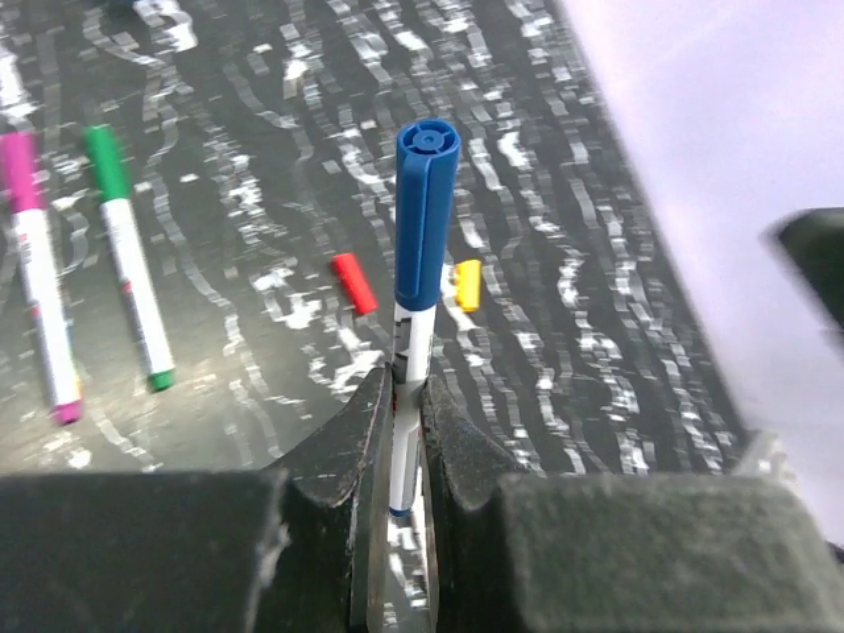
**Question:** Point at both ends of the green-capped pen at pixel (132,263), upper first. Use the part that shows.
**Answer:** (95,126) and (166,388)

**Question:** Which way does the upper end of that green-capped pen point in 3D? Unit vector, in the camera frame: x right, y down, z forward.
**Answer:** [-0.32, -0.94, 0.10]

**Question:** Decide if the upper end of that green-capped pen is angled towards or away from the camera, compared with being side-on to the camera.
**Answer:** away from the camera

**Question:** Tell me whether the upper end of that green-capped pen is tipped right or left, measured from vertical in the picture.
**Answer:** left

